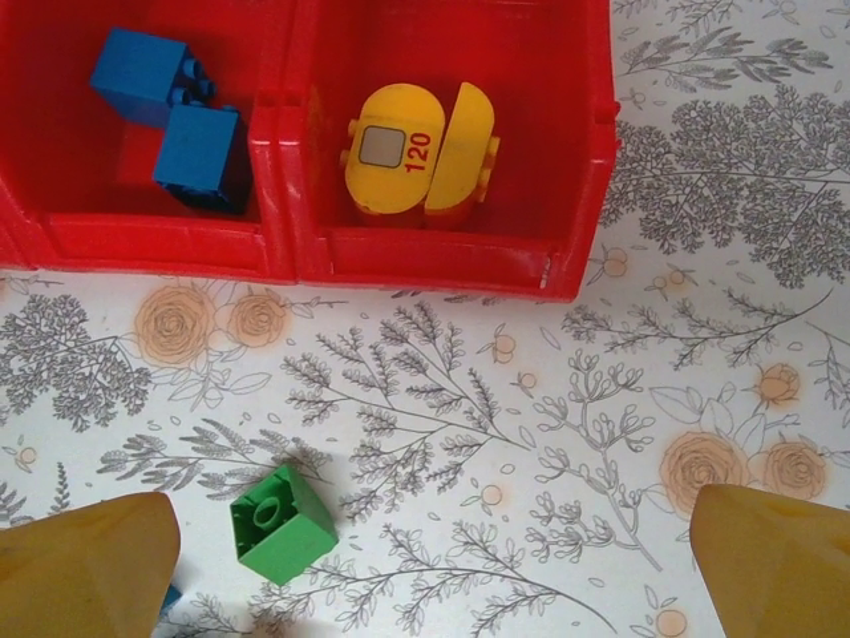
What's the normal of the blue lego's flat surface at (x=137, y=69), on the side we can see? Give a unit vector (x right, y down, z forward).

[-0.01, -0.15, -0.99]

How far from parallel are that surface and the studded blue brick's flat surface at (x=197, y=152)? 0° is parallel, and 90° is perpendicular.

2 degrees

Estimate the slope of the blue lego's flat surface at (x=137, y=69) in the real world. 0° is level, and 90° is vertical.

2 degrees

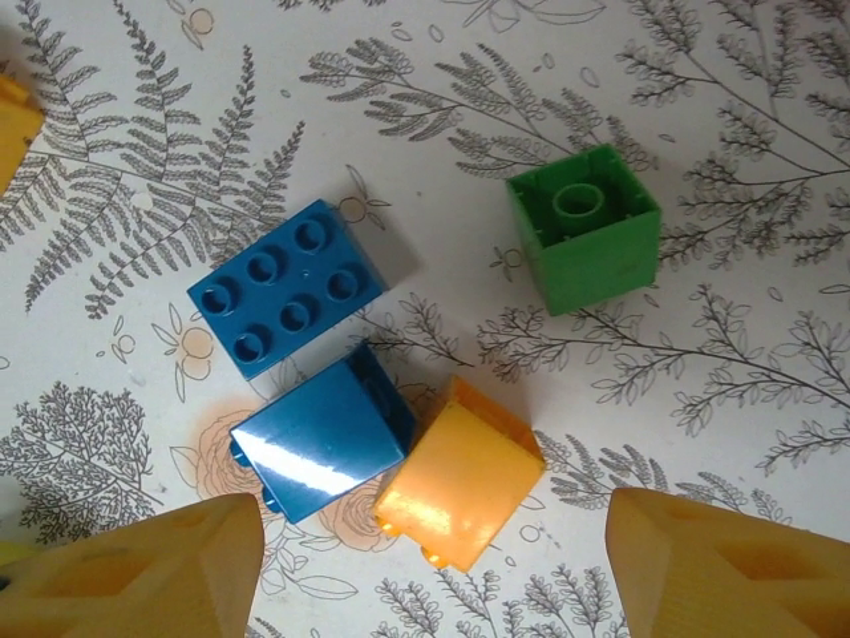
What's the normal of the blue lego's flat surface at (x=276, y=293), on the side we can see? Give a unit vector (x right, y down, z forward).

[-0.04, 0.13, -0.99]

